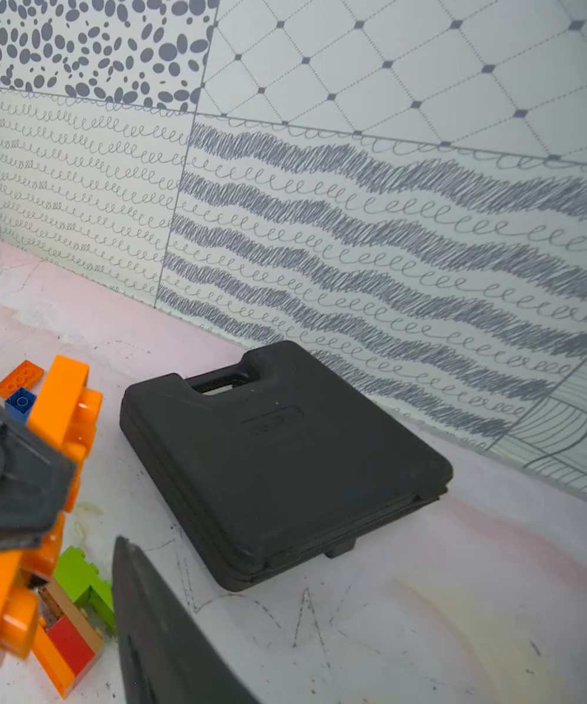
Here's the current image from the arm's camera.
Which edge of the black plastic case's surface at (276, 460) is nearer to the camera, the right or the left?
left
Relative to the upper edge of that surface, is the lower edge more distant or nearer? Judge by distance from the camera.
nearer
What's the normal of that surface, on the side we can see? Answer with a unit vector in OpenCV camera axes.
[0.34, -0.76, -0.56]
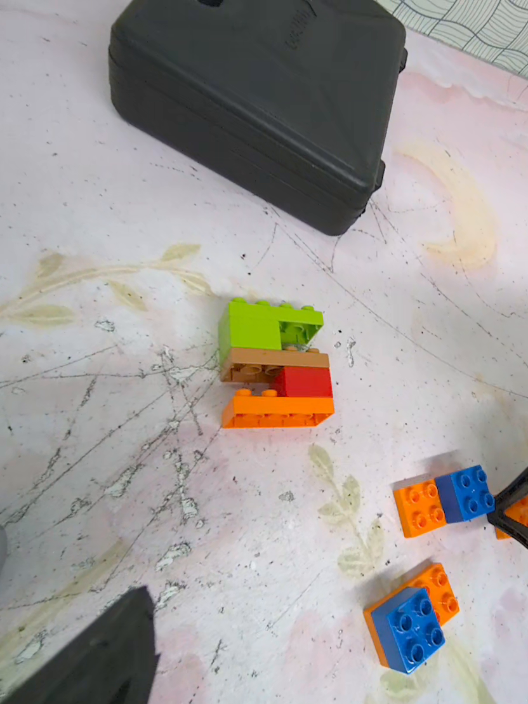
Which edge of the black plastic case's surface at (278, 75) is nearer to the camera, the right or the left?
left
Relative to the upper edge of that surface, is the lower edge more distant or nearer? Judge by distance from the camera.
nearer
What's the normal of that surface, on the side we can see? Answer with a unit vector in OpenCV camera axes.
[0.29, -0.38, -0.88]
